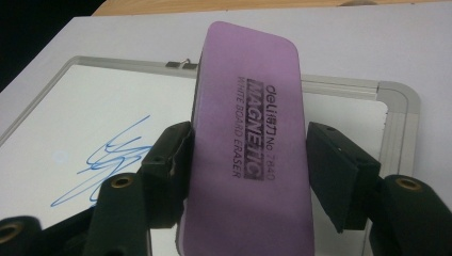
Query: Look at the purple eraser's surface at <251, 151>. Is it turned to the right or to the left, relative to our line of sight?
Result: right
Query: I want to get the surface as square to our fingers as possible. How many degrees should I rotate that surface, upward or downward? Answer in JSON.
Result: {"turn": "down", "degrees": 41}
